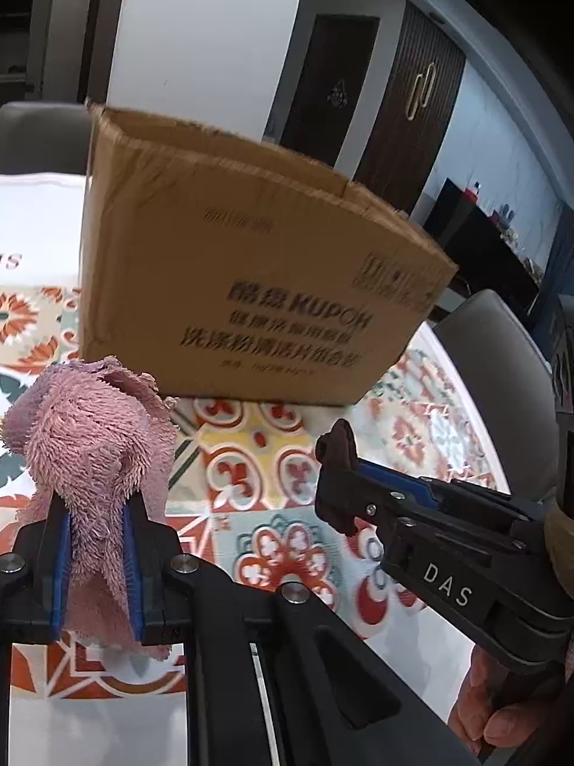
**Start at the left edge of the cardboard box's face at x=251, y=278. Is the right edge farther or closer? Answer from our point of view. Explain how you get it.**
Normal (right, down, forward): [0.33, 0.77, -0.55]
Result: Farther.

